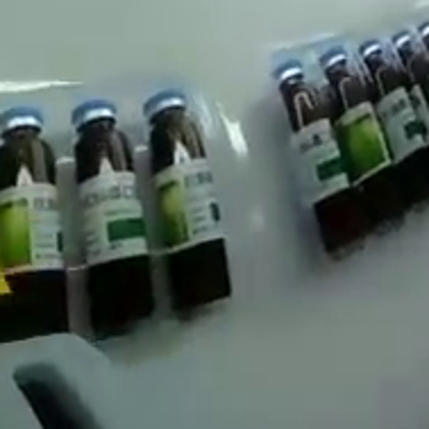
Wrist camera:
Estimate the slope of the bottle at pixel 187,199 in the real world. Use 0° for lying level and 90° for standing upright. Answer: 0°
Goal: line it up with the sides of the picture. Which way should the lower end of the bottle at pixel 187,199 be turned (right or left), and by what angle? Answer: Turn it left by 10°
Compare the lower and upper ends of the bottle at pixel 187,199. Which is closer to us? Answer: The lower end
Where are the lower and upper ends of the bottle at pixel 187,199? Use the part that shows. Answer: 201,308 and 162,91
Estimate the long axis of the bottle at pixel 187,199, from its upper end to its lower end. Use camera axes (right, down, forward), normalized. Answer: x=0.26, y=0.95, z=-0.17
